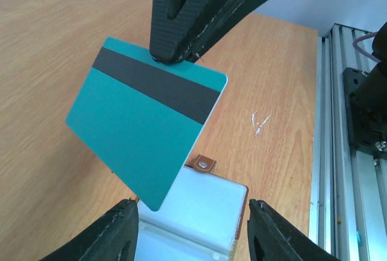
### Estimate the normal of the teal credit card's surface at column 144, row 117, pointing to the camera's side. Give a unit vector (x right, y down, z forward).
(-0.55, -0.21, -0.81)

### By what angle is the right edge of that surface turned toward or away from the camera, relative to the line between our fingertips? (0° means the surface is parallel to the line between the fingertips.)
33° toward

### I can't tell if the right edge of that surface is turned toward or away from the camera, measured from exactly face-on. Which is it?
toward

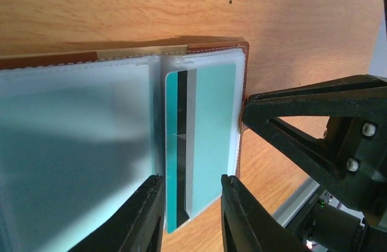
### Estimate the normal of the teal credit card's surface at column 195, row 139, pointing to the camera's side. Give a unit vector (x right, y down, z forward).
(0.70, 0.27, -0.66)

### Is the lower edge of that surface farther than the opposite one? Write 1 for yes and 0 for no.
1

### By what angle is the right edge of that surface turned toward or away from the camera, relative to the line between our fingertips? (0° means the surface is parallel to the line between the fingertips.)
45° away

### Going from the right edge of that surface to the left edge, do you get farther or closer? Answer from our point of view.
closer

